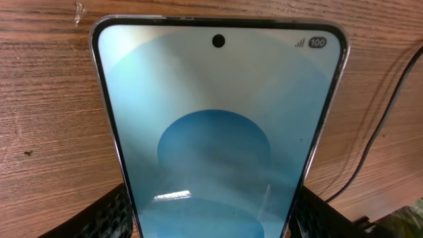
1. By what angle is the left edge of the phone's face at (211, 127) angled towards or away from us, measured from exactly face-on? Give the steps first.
Normal (right, down, forward): (0.01, 0.47, -0.88)
Result: Towards by 1°.
